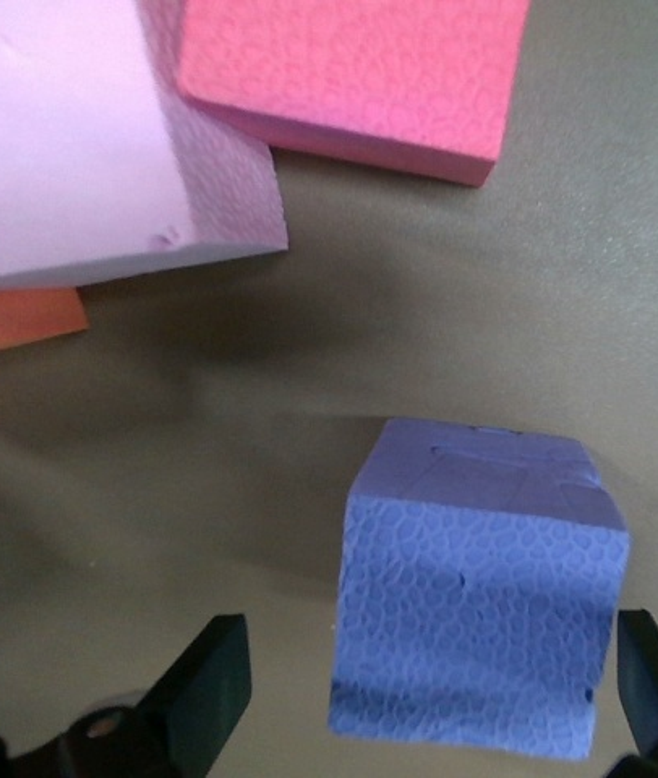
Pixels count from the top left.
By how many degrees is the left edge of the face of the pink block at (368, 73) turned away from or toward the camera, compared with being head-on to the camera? 8 deg away
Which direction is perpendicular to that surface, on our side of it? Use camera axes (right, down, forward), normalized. (-0.20, 0.29, -0.94)
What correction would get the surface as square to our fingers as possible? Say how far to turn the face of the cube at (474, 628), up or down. turn it 5 deg up
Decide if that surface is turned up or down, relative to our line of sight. down
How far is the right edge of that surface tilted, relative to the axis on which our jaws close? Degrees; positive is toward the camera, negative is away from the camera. 1
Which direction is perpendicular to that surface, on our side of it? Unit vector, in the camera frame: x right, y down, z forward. (-0.23, 0.20, -0.95)
